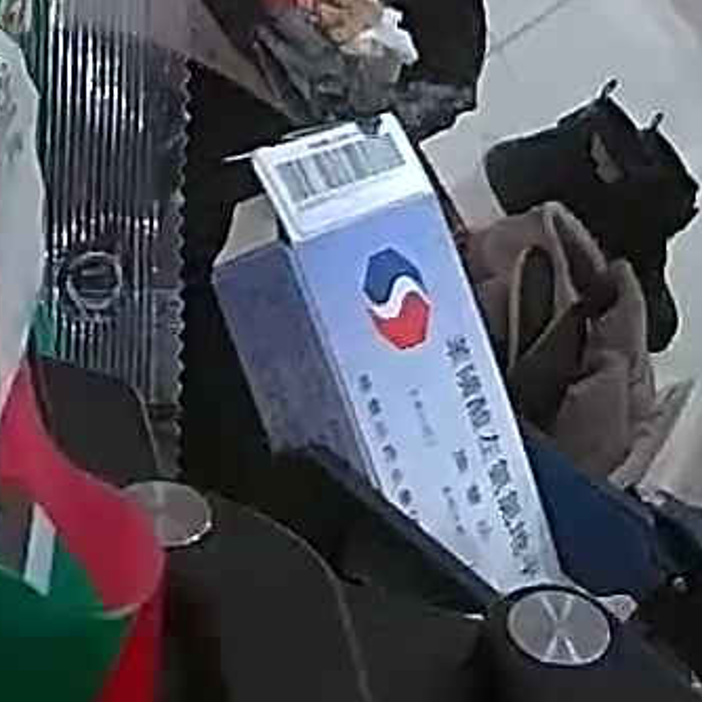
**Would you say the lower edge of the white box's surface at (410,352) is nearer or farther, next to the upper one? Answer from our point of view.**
nearer

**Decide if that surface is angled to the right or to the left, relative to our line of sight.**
right

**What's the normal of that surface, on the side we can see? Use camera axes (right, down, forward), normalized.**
[0.73, -0.25, -0.64]

